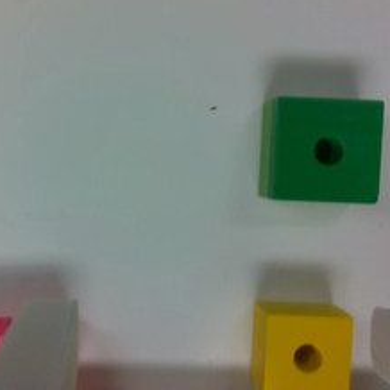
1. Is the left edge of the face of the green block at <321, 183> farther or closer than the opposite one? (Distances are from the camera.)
Closer.
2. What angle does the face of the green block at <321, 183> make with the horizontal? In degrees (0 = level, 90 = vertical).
1 deg.
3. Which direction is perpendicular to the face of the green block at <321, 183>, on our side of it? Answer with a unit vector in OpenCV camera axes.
[0.18, 0.06, -0.98]
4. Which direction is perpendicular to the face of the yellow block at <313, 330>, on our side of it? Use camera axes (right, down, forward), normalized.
[0.16, 0.04, -0.99]
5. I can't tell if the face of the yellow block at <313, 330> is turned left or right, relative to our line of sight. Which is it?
Right.
